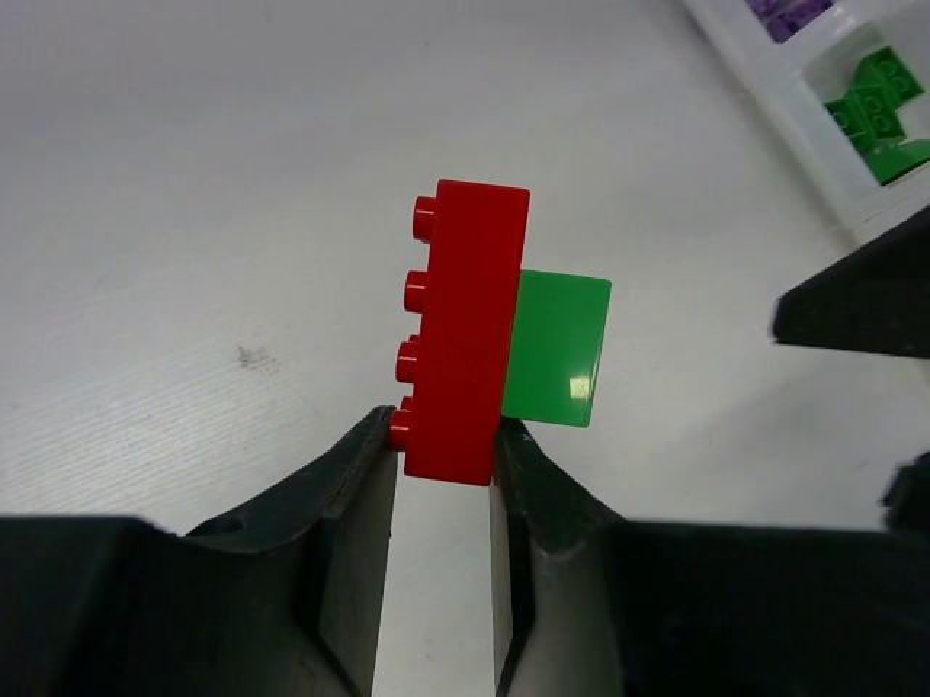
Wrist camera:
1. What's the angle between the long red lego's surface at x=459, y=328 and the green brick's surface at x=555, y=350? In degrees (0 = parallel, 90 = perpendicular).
3 degrees.
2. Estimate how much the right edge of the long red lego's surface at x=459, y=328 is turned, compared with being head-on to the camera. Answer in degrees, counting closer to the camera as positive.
8
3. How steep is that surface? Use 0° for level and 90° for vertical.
30 degrees.
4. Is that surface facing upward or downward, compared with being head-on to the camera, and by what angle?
Down by 4 degrees.
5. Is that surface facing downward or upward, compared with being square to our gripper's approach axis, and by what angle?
Up by 44 degrees.
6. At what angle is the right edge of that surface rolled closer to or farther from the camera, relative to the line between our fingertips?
Closer by 8 degrees.
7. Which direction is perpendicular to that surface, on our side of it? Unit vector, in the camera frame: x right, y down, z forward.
[-0.13, 0.11, -0.99]
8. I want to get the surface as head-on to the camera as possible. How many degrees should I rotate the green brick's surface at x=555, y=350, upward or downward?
Turn it up by 7 degrees.
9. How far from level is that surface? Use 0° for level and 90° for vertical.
28 degrees.
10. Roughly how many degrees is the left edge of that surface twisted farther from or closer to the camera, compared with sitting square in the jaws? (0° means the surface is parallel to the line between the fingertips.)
Farther by 5 degrees.
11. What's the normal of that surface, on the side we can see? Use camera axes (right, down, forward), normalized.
[-0.08, 0.11, -0.99]
